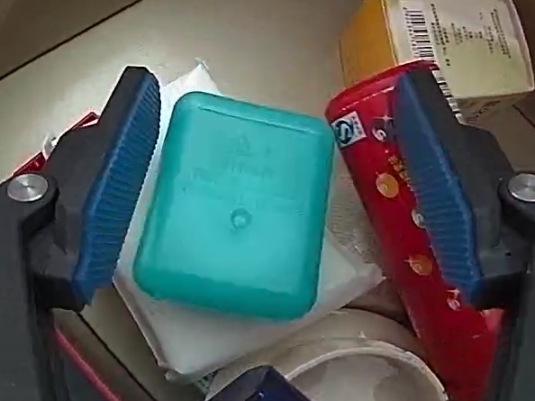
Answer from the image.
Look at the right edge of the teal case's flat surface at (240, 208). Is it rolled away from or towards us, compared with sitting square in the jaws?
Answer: away from us
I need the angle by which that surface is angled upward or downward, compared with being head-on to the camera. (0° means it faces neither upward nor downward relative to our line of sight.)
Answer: upward by 8 deg
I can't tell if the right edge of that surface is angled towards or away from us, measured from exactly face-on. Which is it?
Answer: away from us
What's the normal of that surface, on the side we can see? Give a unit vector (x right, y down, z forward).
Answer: [0.19, -0.16, -0.97]
